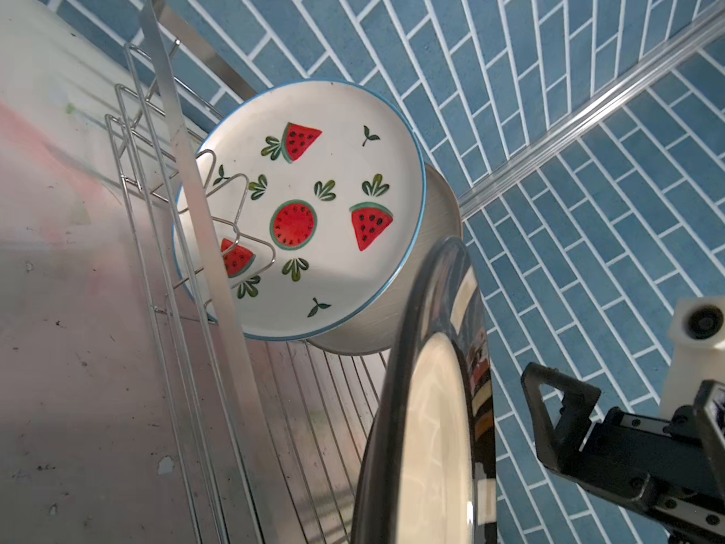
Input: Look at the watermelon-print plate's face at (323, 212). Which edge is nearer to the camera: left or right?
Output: right
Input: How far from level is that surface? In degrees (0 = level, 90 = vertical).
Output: 73°
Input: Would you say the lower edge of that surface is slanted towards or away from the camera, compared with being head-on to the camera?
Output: towards
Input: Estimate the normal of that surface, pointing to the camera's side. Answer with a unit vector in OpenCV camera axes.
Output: x=-0.23, y=-0.39, z=-0.89
